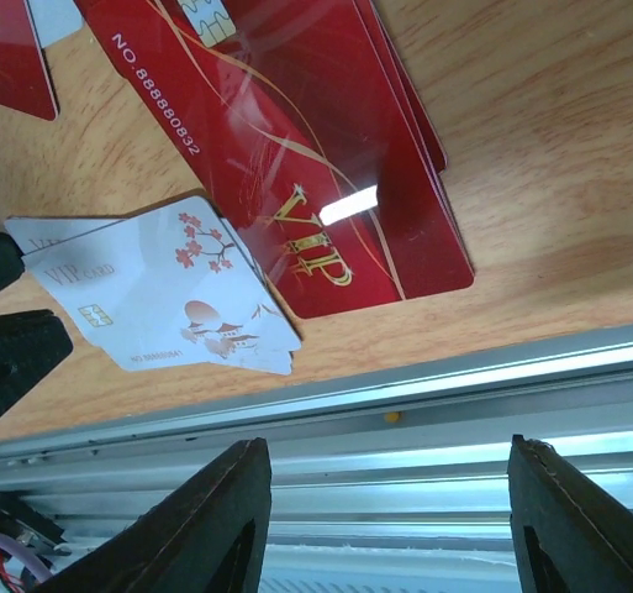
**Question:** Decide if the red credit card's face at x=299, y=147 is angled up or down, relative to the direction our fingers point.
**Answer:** down

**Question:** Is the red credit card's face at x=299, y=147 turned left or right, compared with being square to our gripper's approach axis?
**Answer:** left

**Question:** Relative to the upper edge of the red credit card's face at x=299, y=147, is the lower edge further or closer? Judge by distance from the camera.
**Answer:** further

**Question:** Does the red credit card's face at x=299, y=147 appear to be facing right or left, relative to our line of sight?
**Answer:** left

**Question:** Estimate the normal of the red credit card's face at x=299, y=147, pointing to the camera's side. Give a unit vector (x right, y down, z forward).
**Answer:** x=-0.36, y=0.63, z=-0.69

